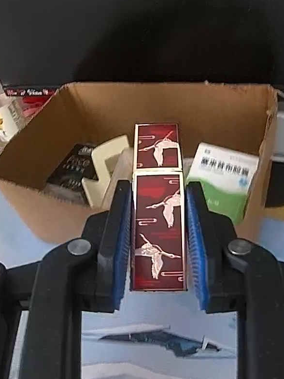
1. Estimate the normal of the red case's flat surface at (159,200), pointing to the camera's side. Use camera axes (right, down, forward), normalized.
[-0.05, -0.44, -0.90]
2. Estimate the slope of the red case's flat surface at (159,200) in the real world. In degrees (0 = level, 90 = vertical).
19°
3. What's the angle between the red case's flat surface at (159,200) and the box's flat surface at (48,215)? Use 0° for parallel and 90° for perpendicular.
82°
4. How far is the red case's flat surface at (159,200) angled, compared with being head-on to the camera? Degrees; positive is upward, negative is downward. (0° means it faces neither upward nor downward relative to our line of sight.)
24
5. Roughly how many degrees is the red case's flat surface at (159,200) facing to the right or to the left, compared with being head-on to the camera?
0°
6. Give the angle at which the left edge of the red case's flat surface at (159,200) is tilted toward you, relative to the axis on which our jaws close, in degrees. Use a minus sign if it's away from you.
-1
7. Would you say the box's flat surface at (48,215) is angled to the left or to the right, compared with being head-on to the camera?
to the left
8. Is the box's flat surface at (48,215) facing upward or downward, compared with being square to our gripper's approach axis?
downward
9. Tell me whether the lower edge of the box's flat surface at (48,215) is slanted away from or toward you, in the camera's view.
away from me
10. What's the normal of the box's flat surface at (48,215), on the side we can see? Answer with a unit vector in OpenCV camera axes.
[-0.39, 0.76, -0.51]
